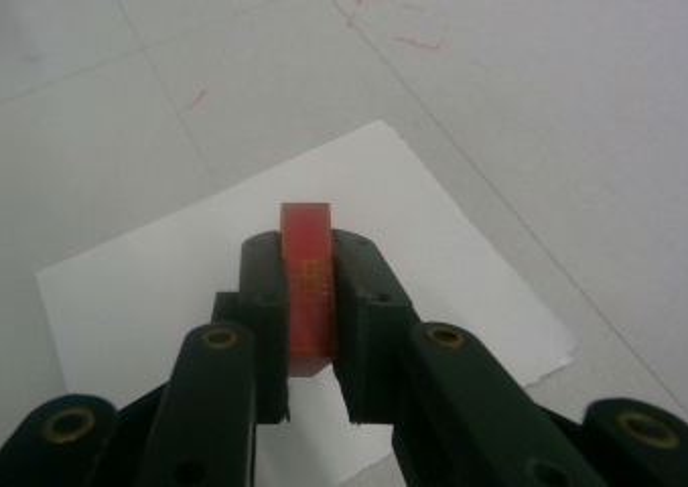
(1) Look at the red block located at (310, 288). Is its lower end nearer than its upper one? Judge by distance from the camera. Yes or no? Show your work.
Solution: Ends: lower (317, 376); upper (304, 203)
Axis, upper to lower (right, down, forward): [0.10, 0.90, -0.43]
Result: Yes.
